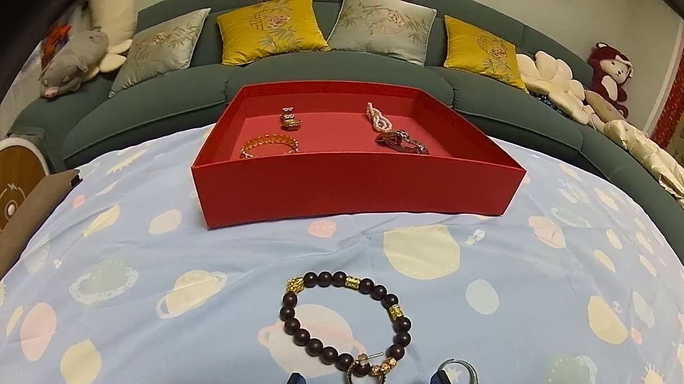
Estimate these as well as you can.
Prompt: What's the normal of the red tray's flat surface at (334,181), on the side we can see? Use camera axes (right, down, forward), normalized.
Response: [0.17, 0.58, -0.80]

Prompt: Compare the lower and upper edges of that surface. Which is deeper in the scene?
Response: Lower

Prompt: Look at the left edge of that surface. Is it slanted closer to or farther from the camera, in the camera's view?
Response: Closer

